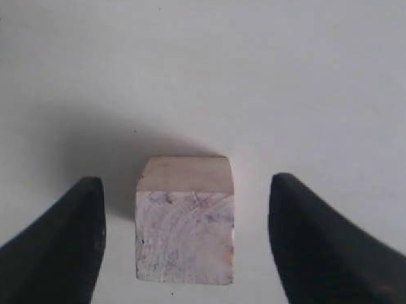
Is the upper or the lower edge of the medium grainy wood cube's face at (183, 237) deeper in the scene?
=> Lower
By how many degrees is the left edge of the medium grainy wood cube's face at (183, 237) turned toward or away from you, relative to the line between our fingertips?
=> 4° away
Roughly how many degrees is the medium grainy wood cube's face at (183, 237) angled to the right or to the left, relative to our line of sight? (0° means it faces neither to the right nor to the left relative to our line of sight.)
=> 4° left
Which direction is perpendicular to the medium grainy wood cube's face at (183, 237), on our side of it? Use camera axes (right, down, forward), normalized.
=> (-0.01, 0.31, -0.95)
